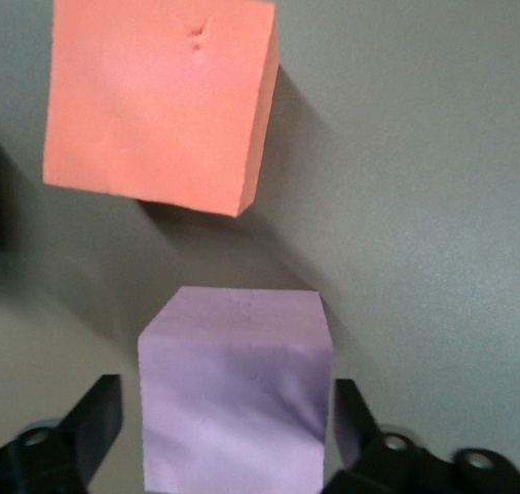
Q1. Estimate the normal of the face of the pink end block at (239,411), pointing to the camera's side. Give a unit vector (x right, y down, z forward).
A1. [-0.07, 0.17, -0.98]

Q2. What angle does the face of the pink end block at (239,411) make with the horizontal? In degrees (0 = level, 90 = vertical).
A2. 1 deg.

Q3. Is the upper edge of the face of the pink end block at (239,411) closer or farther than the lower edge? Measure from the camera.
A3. Closer.

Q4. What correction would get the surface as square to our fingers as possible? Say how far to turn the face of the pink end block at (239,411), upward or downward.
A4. Turn it upward by 5 deg.

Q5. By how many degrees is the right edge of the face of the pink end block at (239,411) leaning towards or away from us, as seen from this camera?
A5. Towards us by 8 deg.

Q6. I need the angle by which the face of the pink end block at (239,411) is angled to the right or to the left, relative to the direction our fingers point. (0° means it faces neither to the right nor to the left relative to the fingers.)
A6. To the left by 5 deg.

